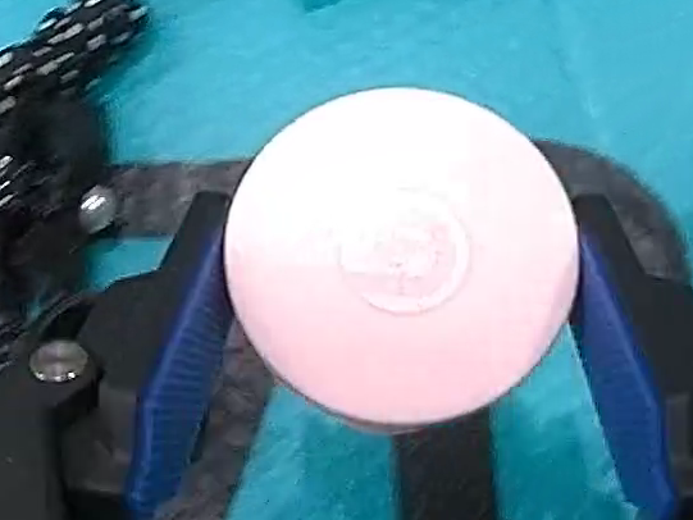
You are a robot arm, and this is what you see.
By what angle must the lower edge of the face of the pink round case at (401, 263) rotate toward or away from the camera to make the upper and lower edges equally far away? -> Turn it 13 degrees away from the camera
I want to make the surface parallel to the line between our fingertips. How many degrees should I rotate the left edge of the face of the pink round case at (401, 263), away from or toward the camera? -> Turn it 2 degrees away from the camera
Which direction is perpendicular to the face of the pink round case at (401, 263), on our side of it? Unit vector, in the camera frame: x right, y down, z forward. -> (-0.02, -0.22, -0.97)
